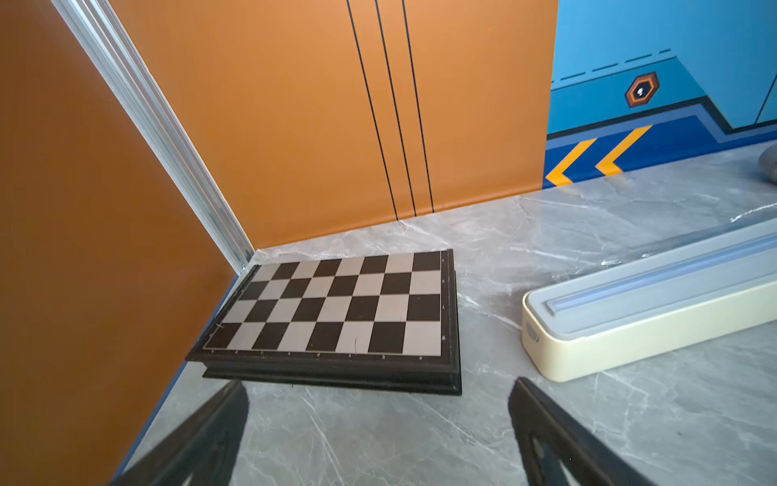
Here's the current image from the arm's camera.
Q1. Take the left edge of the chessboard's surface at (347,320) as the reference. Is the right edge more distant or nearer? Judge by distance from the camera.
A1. nearer

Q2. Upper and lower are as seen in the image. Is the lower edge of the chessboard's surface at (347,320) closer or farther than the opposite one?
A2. closer

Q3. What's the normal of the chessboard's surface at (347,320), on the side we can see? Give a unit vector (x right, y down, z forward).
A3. x=-0.21, y=-0.79, z=-0.57

